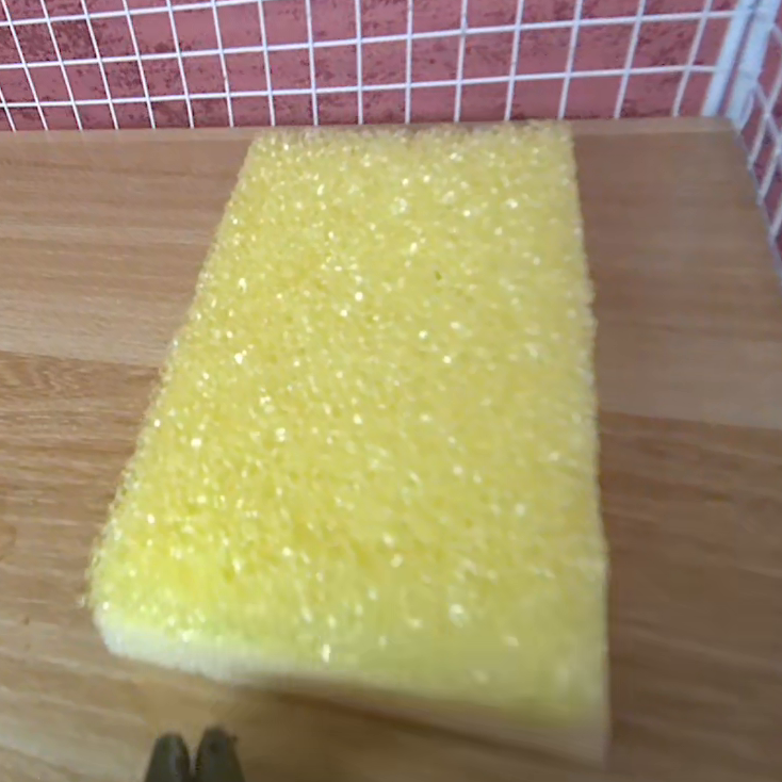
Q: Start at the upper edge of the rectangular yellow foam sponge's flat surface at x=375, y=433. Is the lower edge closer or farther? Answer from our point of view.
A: closer
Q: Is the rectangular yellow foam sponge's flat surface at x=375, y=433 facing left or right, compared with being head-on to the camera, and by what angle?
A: right by 2°
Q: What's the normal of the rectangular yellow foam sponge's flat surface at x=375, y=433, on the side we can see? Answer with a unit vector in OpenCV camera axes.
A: x=0.04, y=-0.64, z=-0.76
